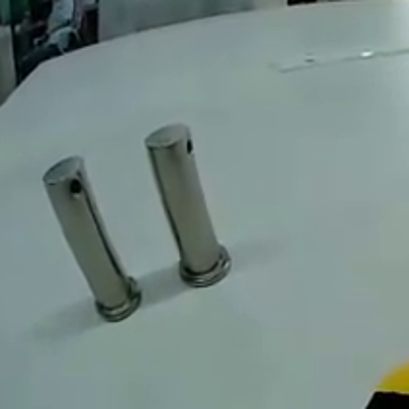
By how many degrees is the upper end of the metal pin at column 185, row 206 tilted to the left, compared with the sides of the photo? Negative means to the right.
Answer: 16
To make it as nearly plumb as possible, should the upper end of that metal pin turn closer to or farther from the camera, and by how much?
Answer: Turn it 1 degree farther from the camera.
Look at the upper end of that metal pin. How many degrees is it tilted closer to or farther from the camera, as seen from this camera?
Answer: 32 degrees closer to the camera.
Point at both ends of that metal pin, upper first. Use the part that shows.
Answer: column 165, row 127 and column 211, row 283
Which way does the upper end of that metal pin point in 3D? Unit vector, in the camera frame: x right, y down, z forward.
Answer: [-0.24, -0.82, -0.52]
